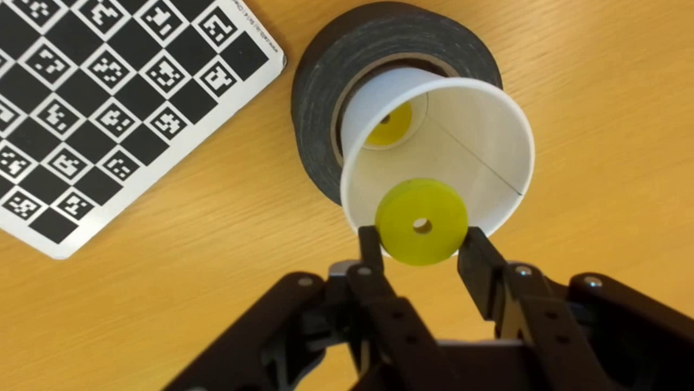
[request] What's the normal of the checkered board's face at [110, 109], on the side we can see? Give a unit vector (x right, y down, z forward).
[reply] (0.22, 0.46, -0.86)
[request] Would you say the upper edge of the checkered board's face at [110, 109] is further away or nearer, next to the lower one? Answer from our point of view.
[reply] Nearer
